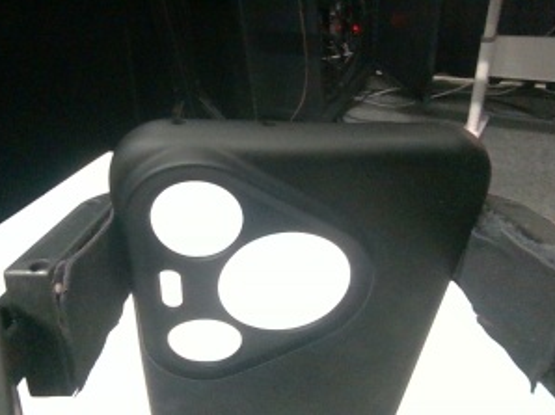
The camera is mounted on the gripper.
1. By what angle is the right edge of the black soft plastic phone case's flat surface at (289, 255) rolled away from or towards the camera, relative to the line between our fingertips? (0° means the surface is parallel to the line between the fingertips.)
Away by 3°
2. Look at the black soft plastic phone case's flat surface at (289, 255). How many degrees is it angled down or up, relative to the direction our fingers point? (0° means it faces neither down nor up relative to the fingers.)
Down by 6°
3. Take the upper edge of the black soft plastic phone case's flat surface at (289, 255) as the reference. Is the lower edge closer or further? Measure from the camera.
Further
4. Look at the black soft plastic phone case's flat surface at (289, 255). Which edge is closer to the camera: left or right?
Left
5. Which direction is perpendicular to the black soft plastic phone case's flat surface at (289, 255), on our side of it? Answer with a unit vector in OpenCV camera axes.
[0.11, 0.44, -0.89]
